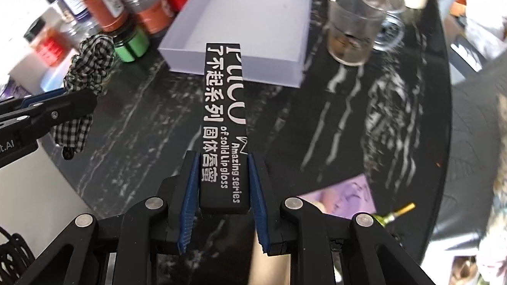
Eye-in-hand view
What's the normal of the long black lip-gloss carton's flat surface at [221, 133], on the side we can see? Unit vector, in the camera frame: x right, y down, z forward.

[0.10, -0.42, -0.90]

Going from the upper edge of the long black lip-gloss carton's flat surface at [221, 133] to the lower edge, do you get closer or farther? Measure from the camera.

Closer

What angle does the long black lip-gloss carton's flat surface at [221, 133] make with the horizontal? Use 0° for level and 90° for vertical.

14 degrees

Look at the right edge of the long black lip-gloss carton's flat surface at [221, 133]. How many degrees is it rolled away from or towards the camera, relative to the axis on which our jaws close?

0 degrees

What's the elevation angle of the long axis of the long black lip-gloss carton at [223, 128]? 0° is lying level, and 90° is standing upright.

4 degrees

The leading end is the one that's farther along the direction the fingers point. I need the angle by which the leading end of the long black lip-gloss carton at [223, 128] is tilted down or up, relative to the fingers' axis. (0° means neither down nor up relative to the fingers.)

39 degrees up

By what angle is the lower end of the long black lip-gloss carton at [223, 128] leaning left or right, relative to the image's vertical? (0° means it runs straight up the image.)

1 degree right

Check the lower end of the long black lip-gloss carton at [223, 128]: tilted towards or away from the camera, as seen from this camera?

Towards the camera

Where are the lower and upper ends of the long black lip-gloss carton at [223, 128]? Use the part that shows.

[225, 213] and [222, 42]

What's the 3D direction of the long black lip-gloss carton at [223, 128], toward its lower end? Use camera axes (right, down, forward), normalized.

[0.08, 0.91, -0.41]

